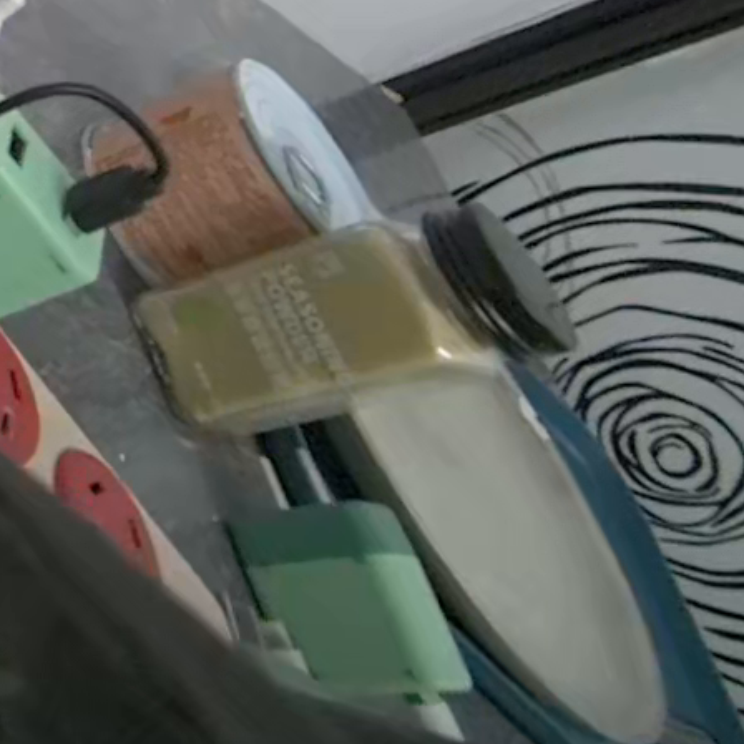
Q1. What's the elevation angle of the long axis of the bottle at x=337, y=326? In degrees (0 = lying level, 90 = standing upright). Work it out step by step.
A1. Ends: right x=539, y=267; left x=160, y=378
Axis, left to right (right, down, forward): (0.88, -0.39, -0.26)
Up: (0.88, -0.37, -0.29)
Result: 88 degrees

